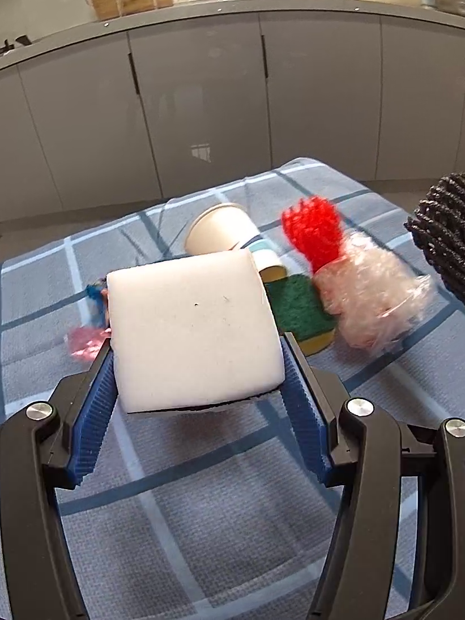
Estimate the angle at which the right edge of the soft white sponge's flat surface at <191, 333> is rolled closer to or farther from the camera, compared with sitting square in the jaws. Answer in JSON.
{"direction": "none", "degrees": 0}
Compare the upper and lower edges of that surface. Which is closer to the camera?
the lower edge
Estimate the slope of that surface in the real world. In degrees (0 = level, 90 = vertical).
21 degrees
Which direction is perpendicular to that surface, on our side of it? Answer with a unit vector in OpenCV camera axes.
x=0.11, y=-0.39, z=-0.91
